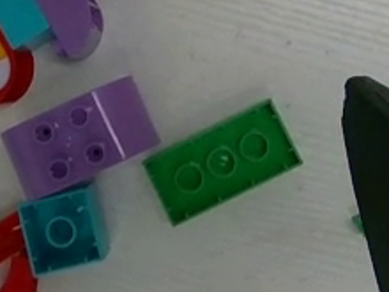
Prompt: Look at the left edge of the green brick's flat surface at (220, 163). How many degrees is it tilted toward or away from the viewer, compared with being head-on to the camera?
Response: 2° away

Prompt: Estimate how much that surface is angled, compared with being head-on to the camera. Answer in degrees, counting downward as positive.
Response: 5

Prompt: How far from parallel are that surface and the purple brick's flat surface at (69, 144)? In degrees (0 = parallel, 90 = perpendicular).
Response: 6°

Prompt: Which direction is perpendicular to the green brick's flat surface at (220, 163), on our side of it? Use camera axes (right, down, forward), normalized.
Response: [-0.06, 0.07, -1.00]

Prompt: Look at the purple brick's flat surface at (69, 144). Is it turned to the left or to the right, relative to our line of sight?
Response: left

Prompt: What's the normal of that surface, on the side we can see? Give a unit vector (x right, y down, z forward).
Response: [-0.09, 0.17, -0.98]

